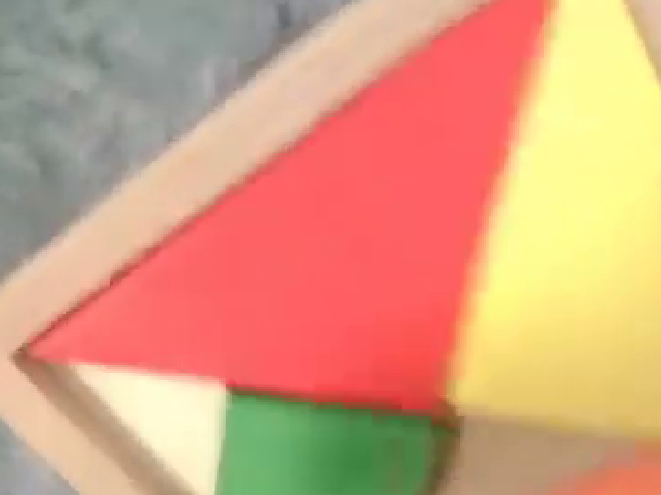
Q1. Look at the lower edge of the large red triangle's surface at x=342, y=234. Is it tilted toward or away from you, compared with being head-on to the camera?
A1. away from me

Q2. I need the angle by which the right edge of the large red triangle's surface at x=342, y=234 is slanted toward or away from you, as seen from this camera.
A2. 0 degrees

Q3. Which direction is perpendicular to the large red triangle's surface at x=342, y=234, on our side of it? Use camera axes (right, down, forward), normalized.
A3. (-0.01, 0.28, -0.96)

